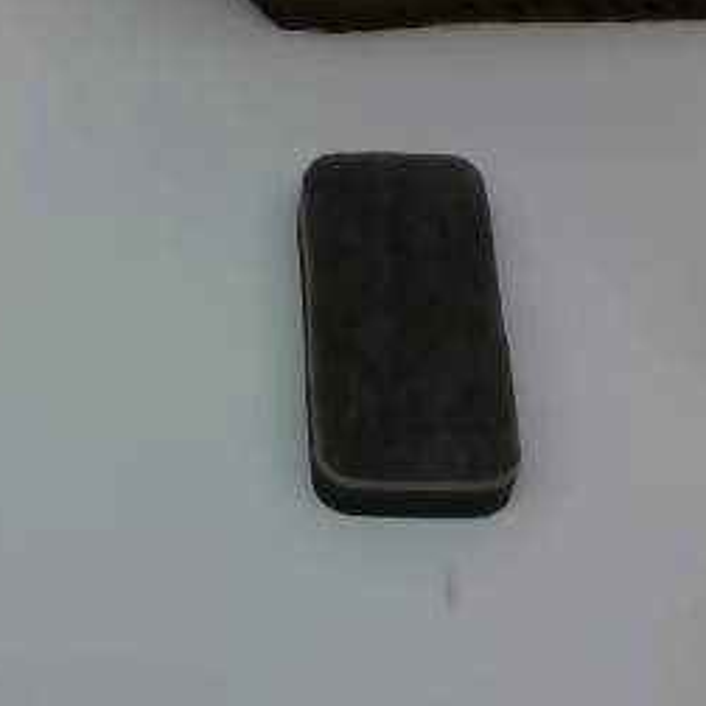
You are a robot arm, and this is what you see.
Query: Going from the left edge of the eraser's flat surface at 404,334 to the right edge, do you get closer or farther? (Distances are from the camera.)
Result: Farther
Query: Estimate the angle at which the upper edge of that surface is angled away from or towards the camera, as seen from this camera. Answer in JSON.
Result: {"direction": "away", "degrees": 38}
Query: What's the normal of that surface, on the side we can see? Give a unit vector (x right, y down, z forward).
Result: (0.09, -0.60, -0.80)
